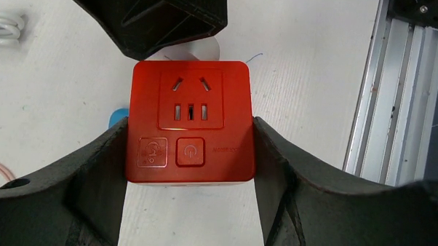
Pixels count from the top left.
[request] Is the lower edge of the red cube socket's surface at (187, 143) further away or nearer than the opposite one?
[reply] nearer
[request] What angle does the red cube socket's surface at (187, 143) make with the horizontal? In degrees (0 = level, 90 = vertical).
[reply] 14 degrees
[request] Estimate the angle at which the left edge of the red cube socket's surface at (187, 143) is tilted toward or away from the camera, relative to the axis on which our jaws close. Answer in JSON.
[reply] {"direction": "toward", "degrees": 2}
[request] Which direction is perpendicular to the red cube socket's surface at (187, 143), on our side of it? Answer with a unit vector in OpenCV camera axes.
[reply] x=0.08, y=-0.25, z=-0.97
